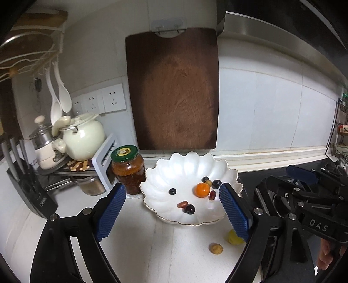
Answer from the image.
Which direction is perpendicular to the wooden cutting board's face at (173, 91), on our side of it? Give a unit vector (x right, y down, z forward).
(-0.07, 0.45, -0.89)
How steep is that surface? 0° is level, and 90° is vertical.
88°
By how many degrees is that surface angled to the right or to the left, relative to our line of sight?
4° to the left
